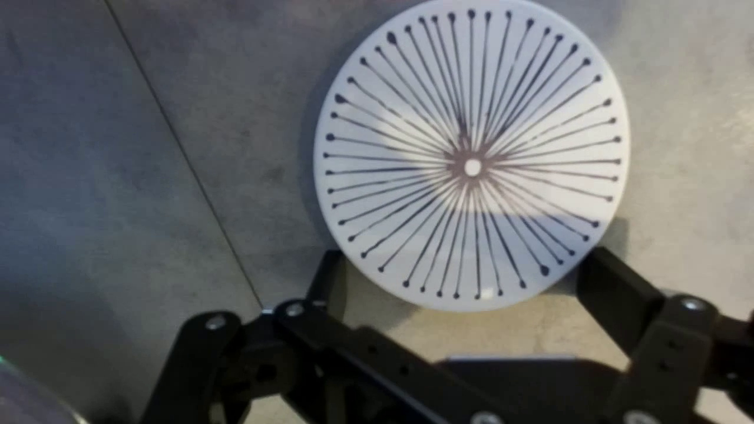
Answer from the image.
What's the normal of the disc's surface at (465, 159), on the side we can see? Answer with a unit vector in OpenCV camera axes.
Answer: [-0.03, 0.18, -0.98]
